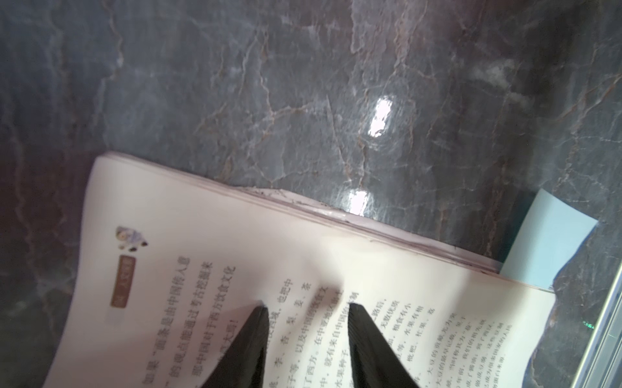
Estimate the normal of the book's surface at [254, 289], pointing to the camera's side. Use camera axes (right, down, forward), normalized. x=0.25, y=0.18, z=-0.95
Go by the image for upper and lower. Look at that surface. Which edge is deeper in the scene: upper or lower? the lower edge
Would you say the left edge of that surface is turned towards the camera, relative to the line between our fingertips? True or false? true
